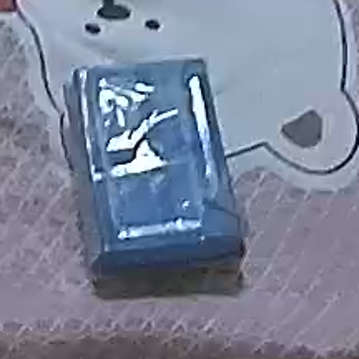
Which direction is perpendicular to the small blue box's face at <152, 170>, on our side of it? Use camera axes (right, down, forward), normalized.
[0.05, -0.31, -0.95]

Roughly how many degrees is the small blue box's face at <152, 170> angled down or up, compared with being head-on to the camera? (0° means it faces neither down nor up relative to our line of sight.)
Up by 19 degrees.

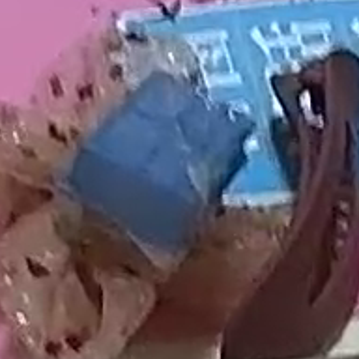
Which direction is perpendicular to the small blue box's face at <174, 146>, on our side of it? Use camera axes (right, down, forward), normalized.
[0.27, -0.72, -0.64]

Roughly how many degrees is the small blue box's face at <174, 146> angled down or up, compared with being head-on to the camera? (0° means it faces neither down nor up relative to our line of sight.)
Up by 50 degrees.

